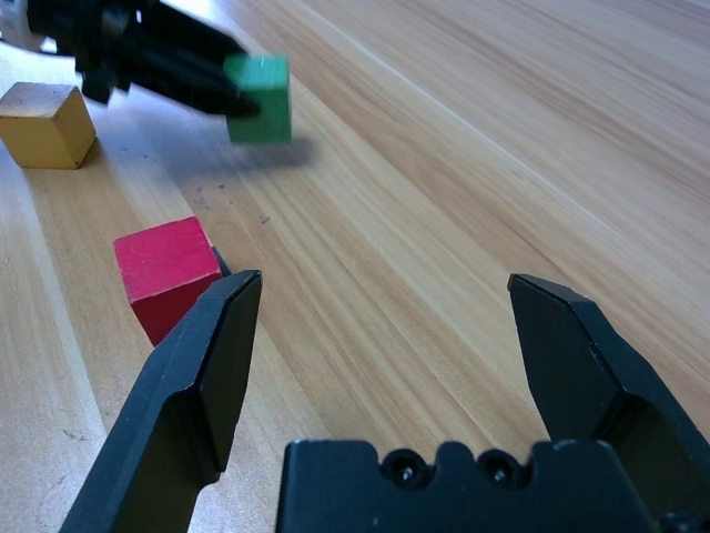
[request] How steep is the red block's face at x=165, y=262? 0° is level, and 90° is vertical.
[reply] 1 deg
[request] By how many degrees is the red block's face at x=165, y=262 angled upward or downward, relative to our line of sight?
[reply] Up by 41 deg
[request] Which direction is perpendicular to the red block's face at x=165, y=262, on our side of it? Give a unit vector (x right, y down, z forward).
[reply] [0.05, -0.63, -0.77]
